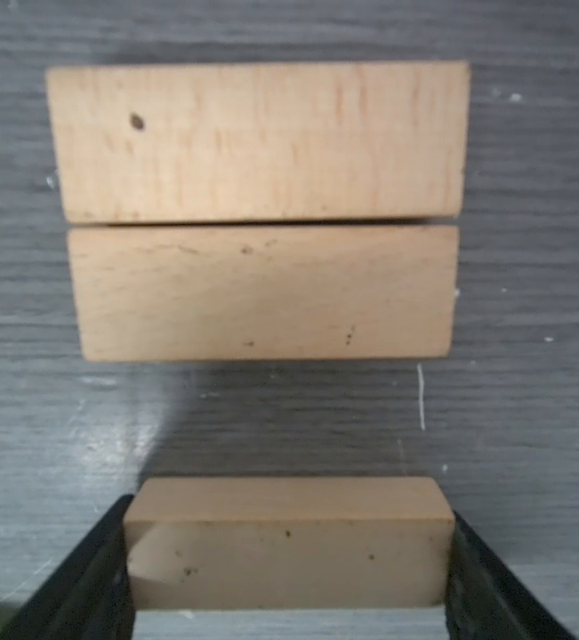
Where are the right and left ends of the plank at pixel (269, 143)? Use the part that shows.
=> (470, 141) and (47, 147)
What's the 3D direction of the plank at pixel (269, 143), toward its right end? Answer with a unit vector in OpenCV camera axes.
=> (1.00, -0.02, -0.04)
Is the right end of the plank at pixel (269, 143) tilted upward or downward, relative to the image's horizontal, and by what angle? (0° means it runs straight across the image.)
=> up by 1°
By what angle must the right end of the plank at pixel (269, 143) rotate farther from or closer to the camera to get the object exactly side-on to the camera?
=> turn it farther from the camera by 5°
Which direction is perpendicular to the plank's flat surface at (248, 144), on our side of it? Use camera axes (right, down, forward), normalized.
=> (-0.03, 0.19, -0.98)
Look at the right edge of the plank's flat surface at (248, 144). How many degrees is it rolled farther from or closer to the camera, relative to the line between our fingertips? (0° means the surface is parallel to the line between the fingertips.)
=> farther by 1°
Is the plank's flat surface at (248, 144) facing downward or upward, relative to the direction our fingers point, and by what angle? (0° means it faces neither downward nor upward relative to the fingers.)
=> up by 16°
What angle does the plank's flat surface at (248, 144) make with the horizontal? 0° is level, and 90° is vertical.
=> 1°
